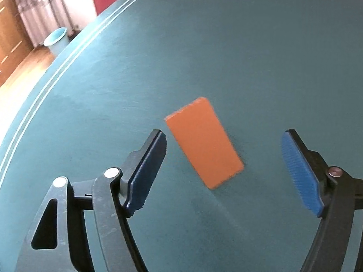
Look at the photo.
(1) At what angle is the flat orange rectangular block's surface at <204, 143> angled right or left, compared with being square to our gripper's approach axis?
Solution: Right by 20°
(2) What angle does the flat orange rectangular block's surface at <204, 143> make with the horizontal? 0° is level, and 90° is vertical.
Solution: 42°
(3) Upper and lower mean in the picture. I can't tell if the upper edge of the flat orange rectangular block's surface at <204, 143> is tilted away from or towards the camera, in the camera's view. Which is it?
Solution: Towards
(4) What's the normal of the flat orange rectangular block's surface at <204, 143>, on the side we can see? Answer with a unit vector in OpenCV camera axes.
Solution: x=0.12, y=0.25, z=-0.96
